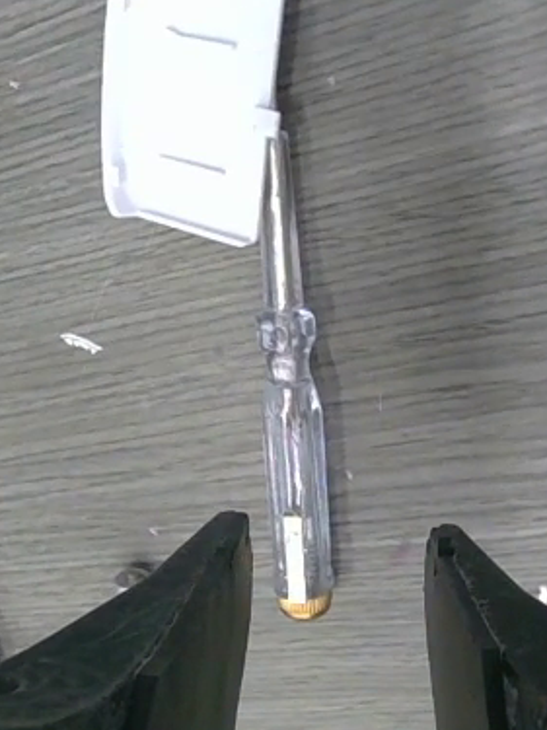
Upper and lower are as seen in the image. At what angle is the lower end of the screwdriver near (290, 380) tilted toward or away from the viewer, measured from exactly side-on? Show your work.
Ends: lower (307, 619); upper (272, 131)
Axis, upper to lower (right, down, forward): x=0.07, y=0.98, z=0.20
Result: Away from the viewer by 14 deg
